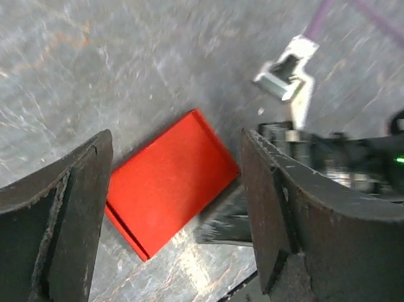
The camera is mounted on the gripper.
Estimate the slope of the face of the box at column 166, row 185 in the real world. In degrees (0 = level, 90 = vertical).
1°
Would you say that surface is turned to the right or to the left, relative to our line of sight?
to the right
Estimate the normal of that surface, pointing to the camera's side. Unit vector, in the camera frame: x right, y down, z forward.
(0.42, -0.02, -0.91)
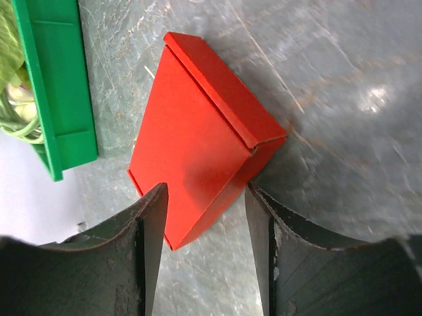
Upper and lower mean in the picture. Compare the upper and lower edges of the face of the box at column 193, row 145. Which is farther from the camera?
the lower edge
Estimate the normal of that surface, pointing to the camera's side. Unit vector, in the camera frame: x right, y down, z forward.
(-0.75, 0.23, -0.62)
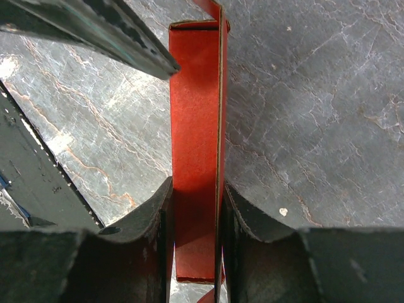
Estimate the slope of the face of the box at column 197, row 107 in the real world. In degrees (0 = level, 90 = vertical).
3°
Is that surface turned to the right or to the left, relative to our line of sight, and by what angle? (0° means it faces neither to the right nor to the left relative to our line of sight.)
to the left by 7°
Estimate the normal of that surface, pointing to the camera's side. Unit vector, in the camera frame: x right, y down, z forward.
(-0.11, 0.25, -0.96)
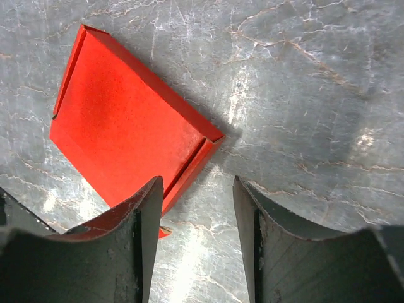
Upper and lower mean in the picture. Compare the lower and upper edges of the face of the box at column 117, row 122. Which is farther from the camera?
the lower edge
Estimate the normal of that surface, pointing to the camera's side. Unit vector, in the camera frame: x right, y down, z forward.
(-0.44, 0.19, -0.88)
